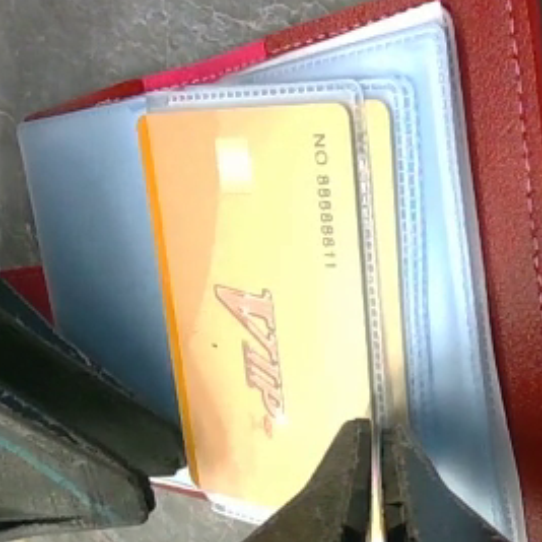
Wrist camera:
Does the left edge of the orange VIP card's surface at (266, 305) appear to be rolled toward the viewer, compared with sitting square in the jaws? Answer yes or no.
no
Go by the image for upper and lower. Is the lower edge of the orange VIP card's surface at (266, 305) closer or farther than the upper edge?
farther
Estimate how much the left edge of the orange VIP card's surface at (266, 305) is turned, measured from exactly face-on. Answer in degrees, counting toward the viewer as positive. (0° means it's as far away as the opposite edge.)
-43
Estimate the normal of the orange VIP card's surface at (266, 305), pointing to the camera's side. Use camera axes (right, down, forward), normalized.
[-0.66, 0.20, -0.72]
